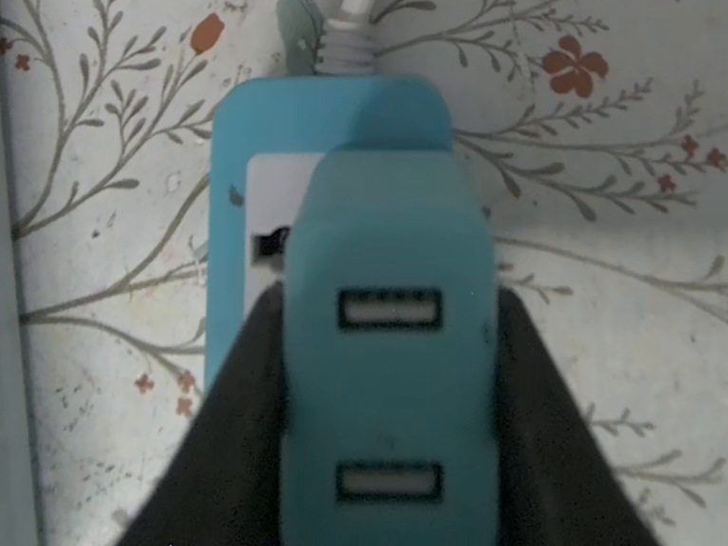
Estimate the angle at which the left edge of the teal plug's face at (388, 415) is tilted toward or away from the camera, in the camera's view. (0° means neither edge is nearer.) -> 0 degrees
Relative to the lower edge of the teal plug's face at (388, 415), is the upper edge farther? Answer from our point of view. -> Nope
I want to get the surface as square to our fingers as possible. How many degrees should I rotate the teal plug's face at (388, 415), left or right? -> Turn it right by 1 degree
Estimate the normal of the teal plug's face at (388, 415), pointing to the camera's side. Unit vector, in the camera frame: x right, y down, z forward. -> [-0.04, 0.35, -0.94]
